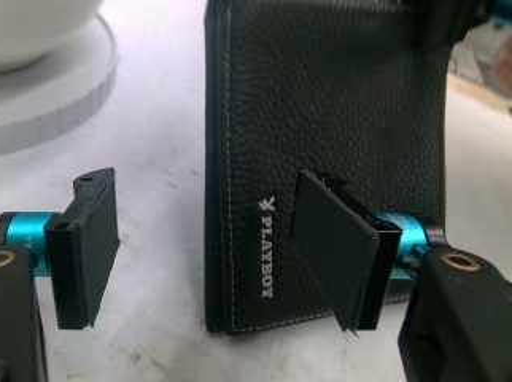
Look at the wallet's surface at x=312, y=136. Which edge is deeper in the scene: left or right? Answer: The right edge.
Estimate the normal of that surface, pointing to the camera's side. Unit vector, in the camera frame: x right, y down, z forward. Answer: x=0.49, y=0.05, z=-0.87
